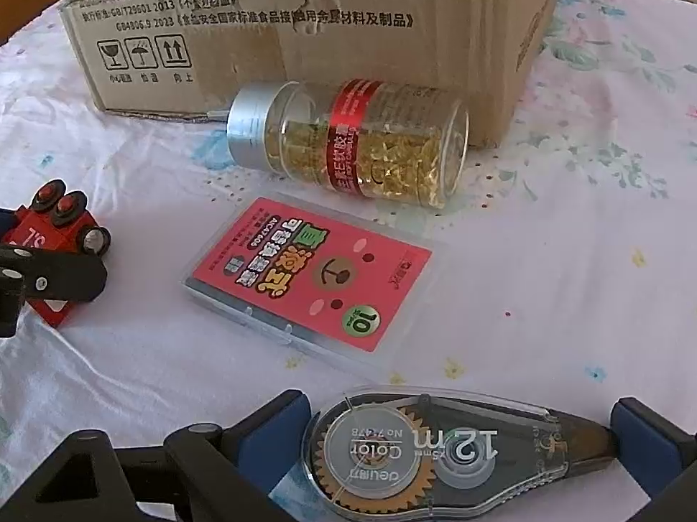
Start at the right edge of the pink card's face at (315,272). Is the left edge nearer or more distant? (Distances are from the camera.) more distant
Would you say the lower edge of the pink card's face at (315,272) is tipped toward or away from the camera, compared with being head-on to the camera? toward the camera
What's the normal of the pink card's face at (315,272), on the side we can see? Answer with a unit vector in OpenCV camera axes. x=-0.15, y=-0.64, z=-0.76
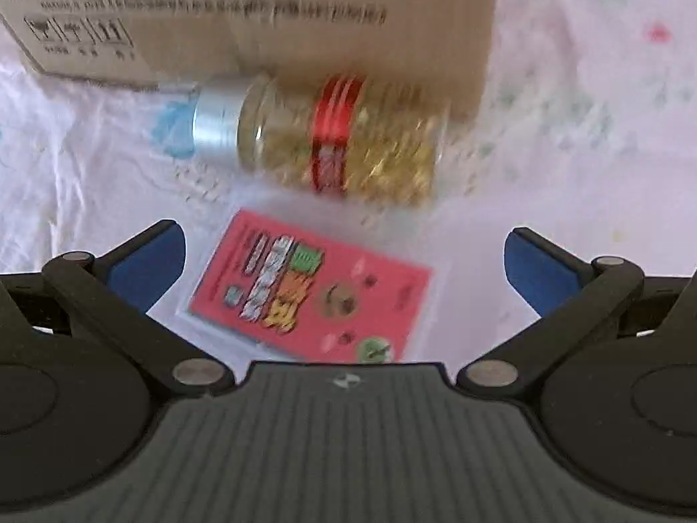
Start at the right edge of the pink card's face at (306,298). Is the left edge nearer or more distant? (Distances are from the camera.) more distant
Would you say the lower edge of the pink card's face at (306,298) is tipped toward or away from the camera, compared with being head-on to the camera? toward the camera
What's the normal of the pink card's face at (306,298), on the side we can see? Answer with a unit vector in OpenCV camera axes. x=-0.10, y=-0.31, z=-0.95
